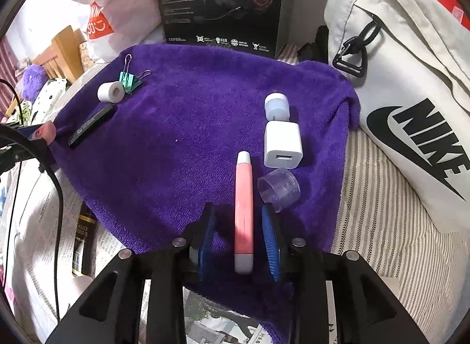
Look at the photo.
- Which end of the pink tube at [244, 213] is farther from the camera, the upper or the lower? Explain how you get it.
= Ends: lower [245, 274]; upper [242, 151]
Axis, upper to lower (right, down, forward): x=0.00, y=0.89, z=-0.45
Result: the upper end
